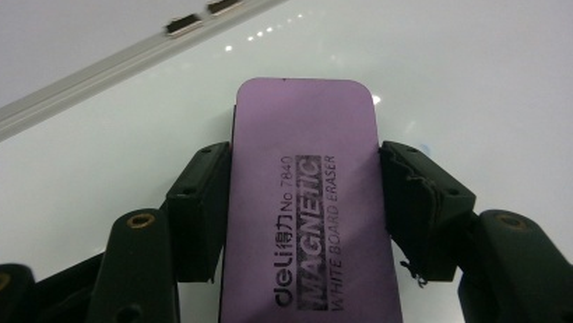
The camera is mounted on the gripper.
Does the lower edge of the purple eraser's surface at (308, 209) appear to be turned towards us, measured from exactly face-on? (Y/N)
Y

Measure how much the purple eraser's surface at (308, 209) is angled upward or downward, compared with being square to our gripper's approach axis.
42 degrees upward

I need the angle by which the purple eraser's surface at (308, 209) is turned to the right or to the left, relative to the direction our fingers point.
3 degrees to the right

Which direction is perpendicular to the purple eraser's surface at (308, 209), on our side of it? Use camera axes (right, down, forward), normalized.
x=0.06, y=-0.40, z=-0.91

